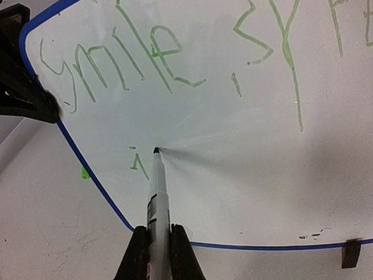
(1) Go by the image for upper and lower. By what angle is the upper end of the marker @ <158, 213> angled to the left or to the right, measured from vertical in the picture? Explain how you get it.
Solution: Ends: upper <158, 147>; lower <159, 279>
Result: 0 degrees
